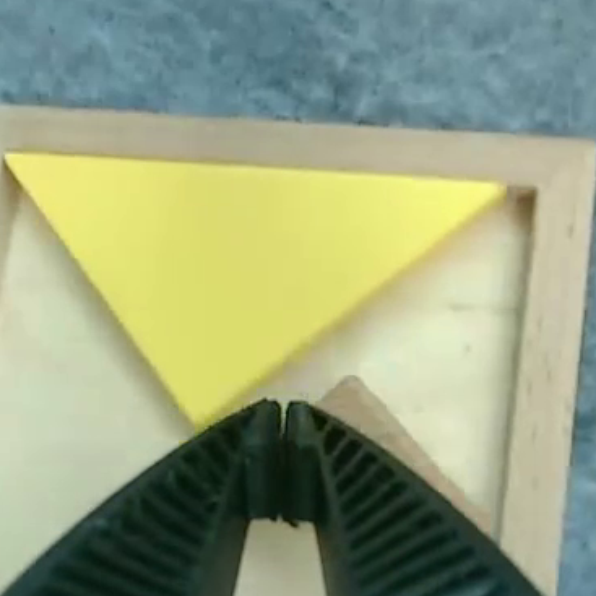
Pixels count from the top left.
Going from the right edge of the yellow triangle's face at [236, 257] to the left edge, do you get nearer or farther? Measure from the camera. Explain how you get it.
Normal (right, down, forward): x=-0.21, y=-0.16, z=-0.96
Result: farther
